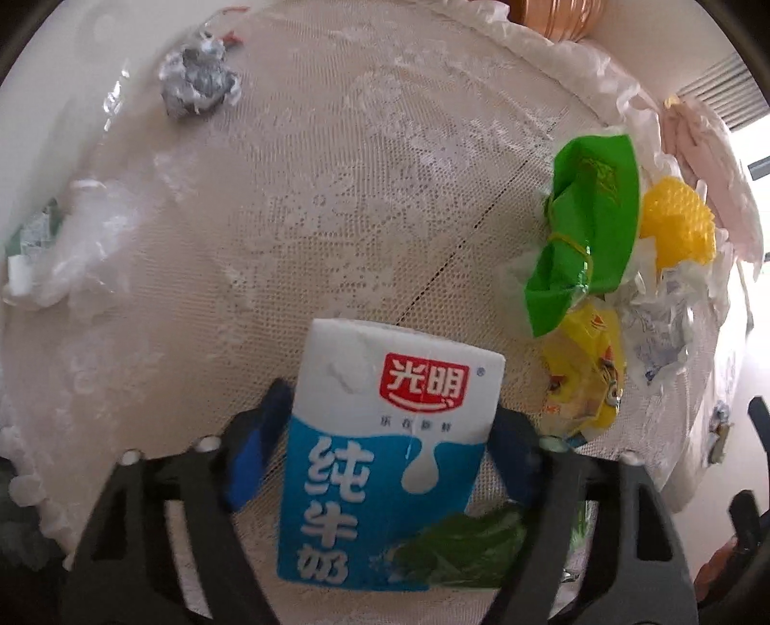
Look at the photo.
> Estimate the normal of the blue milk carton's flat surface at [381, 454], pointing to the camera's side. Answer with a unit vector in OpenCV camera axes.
x=0.14, y=-0.09, z=-0.99
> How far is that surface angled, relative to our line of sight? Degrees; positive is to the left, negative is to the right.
-8
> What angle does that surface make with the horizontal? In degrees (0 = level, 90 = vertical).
3 deg
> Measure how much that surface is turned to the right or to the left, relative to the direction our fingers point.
To the right by 7 deg
